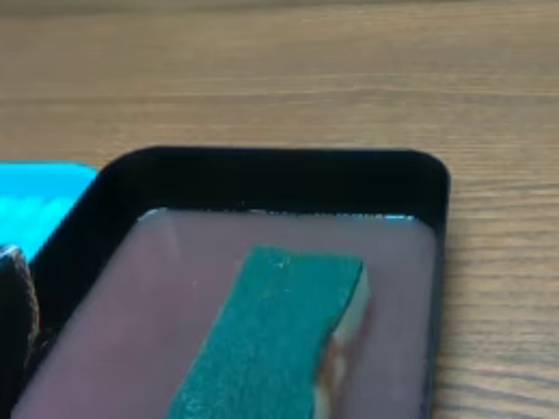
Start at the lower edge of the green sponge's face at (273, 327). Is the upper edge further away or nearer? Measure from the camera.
Further away.
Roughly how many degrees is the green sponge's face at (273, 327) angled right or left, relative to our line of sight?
Left by 13°.
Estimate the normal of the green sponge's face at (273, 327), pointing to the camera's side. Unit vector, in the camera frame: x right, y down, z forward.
[-0.15, -0.77, -0.61]
